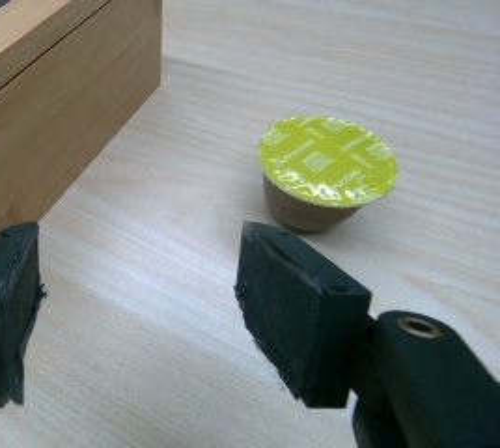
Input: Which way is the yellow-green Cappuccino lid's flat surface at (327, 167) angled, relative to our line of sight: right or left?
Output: Right
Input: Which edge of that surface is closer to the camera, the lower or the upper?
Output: Lower
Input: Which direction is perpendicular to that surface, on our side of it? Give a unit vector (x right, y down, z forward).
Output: [0.16, -0.60, -0.78]
